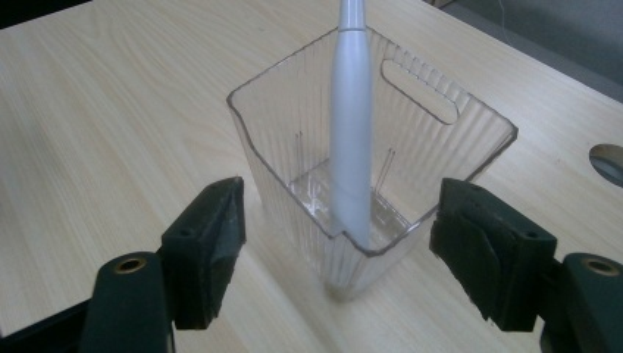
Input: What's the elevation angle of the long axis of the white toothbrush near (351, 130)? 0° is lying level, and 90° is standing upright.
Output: 42°
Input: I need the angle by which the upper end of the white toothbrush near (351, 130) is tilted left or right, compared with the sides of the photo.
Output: right by 1°
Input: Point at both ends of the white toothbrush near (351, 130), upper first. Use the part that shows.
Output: (353, 0) and (349, 247)
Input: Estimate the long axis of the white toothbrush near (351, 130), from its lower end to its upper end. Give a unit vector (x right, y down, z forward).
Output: [0.00, -0.98, -0.18]
